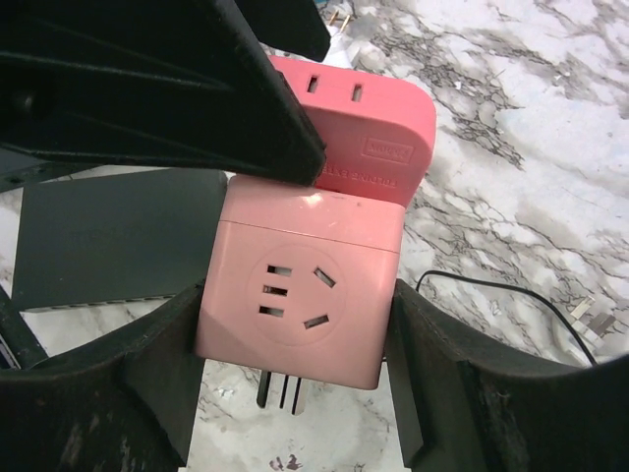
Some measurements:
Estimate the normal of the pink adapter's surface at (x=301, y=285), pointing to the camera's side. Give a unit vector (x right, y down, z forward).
(-0.02, -0.08, -1.00)
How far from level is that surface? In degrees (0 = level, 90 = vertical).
11°
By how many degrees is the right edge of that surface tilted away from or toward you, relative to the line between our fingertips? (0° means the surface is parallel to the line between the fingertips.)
0°
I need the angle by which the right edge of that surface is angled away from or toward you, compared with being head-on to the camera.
3° toward me
